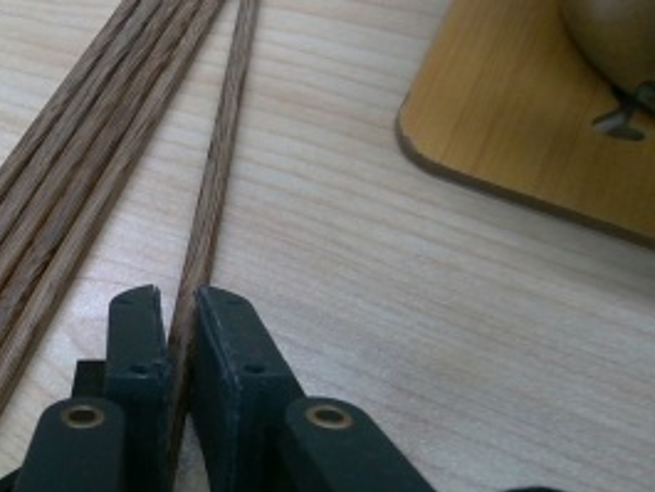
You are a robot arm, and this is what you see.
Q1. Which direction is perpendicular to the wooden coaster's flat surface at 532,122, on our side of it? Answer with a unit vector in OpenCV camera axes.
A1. x=0.19, y=-0.43, z=-0.88

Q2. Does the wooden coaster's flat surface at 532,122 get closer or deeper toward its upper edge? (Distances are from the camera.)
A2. Deeper.

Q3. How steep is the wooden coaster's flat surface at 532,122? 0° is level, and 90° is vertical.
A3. 1 degree.

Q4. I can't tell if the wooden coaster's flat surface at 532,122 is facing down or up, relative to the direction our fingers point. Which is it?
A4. Up.

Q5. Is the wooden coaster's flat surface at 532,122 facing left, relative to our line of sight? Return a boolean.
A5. False

